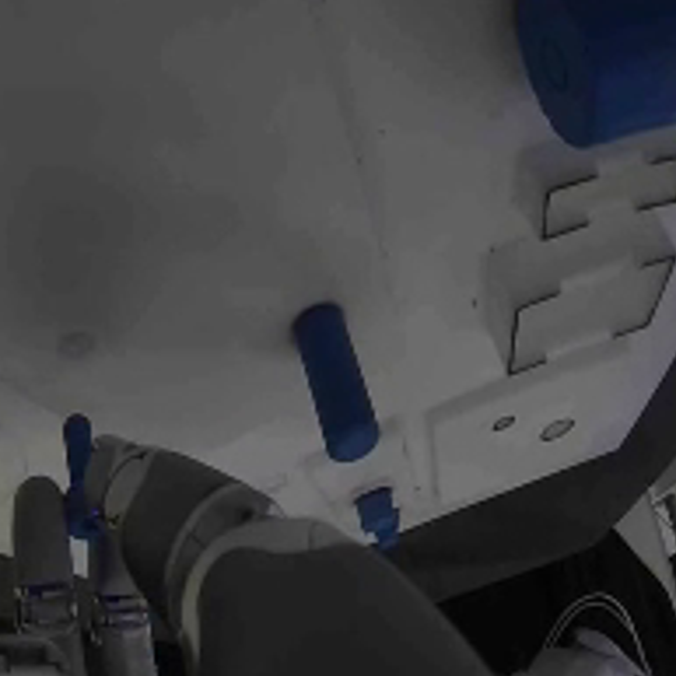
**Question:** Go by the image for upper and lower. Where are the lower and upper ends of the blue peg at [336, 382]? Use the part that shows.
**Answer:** [358, 459] and [312, 305]

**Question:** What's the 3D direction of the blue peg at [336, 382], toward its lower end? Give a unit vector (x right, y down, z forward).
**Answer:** x=0.31, y=0.78, z=-0.55

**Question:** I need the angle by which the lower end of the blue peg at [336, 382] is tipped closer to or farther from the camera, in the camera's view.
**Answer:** 30° closer to the camera

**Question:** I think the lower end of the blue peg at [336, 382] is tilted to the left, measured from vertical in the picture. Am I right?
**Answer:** no

